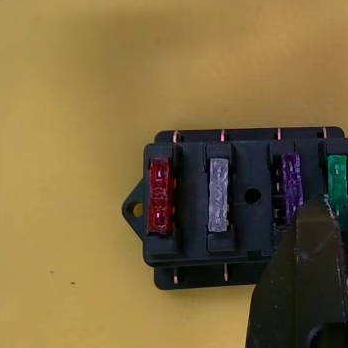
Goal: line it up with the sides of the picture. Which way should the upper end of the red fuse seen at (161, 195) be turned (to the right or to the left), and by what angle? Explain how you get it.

Ends: upper (162, 157); lower (160, 234)
Result: Turn it left by 1 degree.

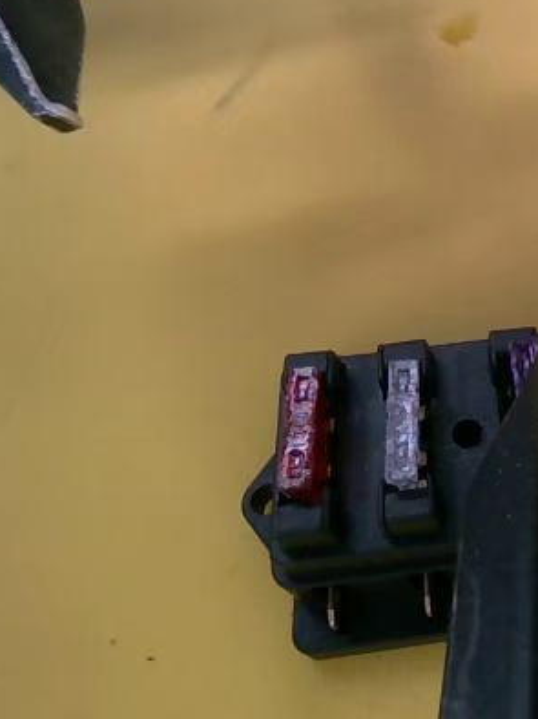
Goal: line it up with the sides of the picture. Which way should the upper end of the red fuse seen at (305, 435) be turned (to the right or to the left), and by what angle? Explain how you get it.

Ends: upper (307, 367); lower (302, 504)
Result: Turn it left by 2 degrees.

